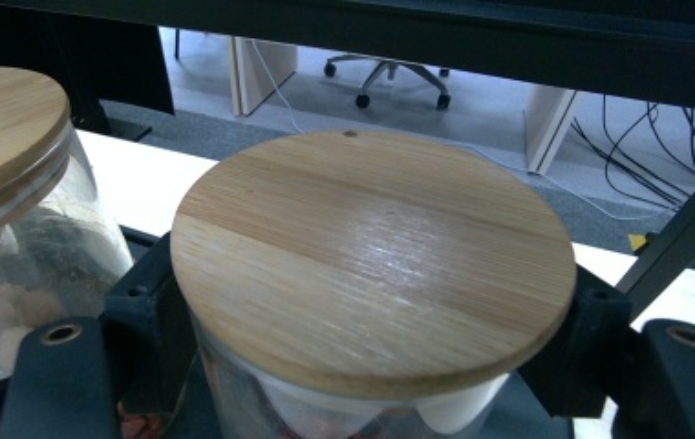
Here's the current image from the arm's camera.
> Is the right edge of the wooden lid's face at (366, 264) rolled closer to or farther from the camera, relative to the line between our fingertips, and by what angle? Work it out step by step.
Normal (right, down, forward): x=0.08, y=-0.75, z=-0.66
Line between the fingertips: x=0.99, y=0.01, z=0.11
Result: 0 degrees
